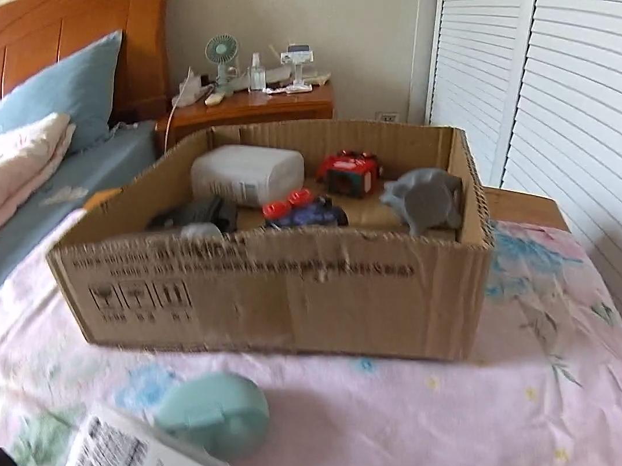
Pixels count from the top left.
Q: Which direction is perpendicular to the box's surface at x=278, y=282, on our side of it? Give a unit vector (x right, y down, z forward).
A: (-0.19, 0.48, -0.86)
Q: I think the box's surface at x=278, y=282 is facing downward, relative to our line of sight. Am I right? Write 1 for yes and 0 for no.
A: 1
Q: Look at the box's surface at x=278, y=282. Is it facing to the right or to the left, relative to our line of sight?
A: Left.
